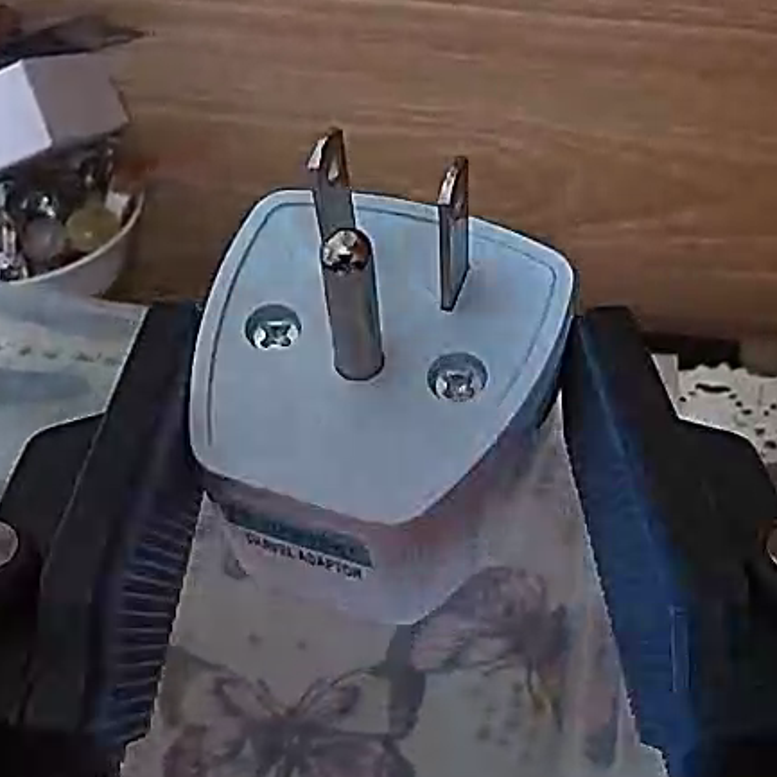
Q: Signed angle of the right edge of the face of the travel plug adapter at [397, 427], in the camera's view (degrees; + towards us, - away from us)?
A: 5
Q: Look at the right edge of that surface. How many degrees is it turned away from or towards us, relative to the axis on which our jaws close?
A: towards by 5°
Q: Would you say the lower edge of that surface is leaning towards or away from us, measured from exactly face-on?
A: towards
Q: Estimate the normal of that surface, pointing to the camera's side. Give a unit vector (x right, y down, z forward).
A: [-0.08, -0.45, -0.89]
